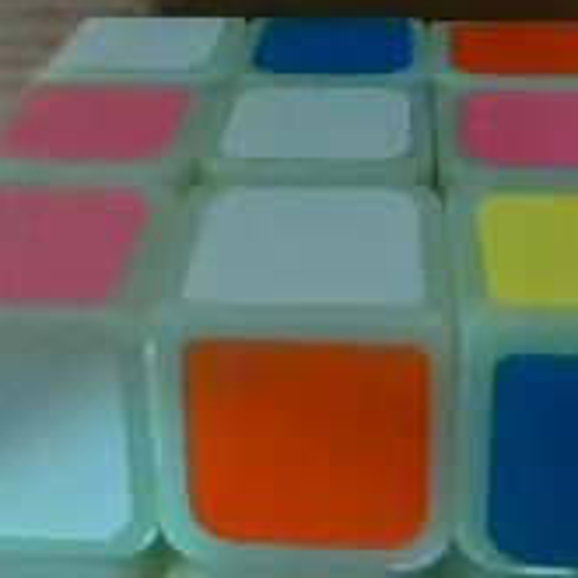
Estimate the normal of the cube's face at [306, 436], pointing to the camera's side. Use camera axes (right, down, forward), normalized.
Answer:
x=-0.08, y=0.50, z=-0.86
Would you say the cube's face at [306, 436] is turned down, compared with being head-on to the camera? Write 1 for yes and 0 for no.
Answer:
1
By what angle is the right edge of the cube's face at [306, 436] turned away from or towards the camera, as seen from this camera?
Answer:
5° towards.
